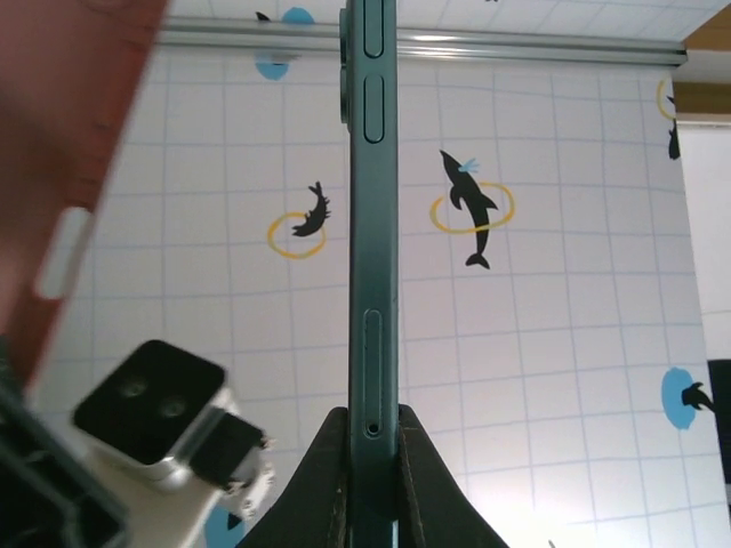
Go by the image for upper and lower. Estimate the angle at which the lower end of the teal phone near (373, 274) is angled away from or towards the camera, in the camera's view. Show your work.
Ends: lower (375, 547); upper (371, 0)
Axis, upper to lower (right, down, forward): (0.01, 1.00, -0.03)
Result: 2° towards
